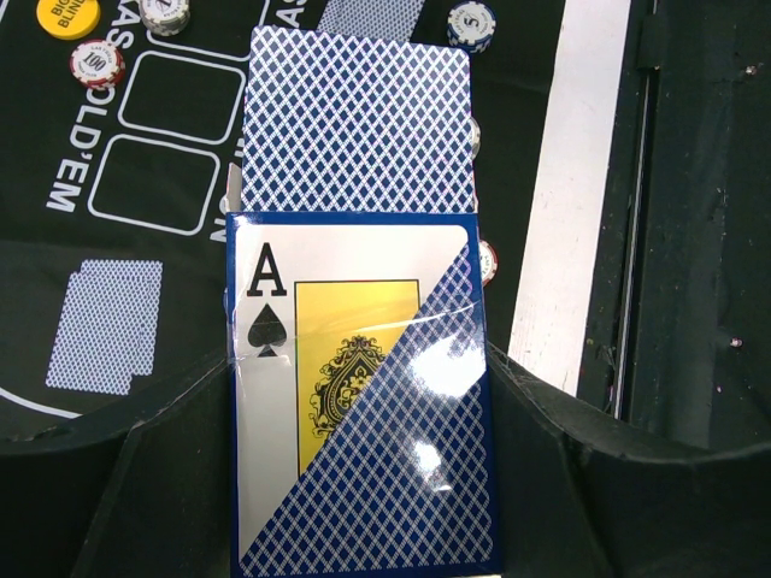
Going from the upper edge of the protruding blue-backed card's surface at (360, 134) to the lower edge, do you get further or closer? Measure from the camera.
closer
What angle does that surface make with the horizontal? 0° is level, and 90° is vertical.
7°
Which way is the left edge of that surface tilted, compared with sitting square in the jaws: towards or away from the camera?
towards the camera
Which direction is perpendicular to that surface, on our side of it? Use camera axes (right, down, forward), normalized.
x=0.15, y=-0.20, z=-0.97
